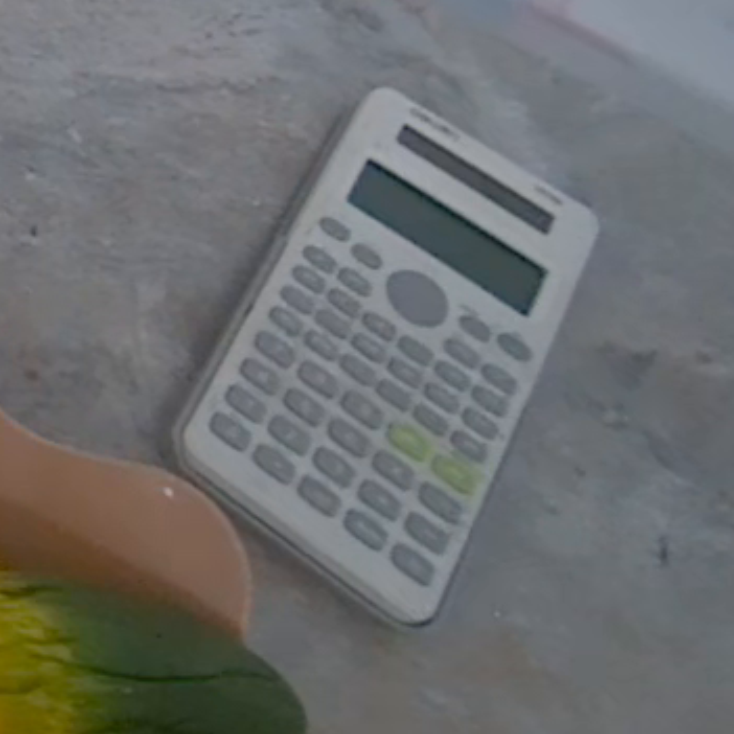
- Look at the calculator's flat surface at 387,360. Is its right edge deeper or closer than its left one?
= deeper
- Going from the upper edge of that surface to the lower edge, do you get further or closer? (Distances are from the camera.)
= closer
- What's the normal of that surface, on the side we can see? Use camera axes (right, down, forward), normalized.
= (0.53, -0.39, -0.75)
